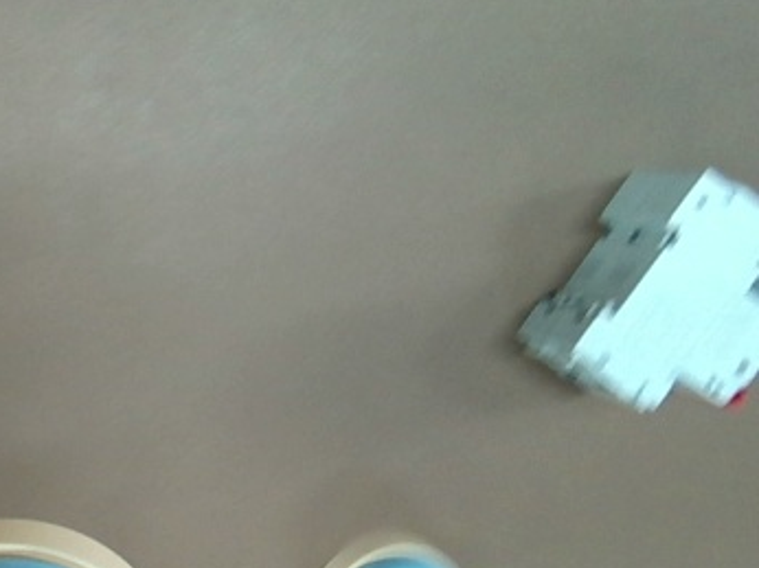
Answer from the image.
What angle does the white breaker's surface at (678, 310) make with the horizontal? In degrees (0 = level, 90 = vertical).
1°
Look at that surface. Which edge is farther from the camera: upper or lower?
the lower edge
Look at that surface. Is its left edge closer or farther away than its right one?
closer
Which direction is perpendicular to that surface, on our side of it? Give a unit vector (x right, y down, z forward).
[0.40, 0.14, -0.90]
